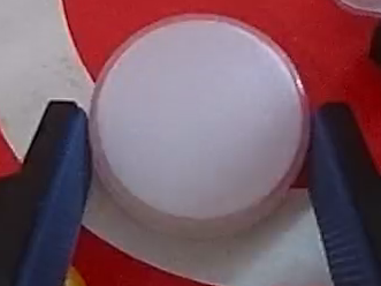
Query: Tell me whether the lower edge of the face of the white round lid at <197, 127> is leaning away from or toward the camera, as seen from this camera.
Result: toward
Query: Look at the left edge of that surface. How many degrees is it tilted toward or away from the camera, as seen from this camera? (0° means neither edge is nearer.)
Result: 3 deg toward
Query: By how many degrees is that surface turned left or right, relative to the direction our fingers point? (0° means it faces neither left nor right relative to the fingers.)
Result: 2 deg right
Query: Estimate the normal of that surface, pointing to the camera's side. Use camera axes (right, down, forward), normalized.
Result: x=0.04, y=-0.23, z=-0.97
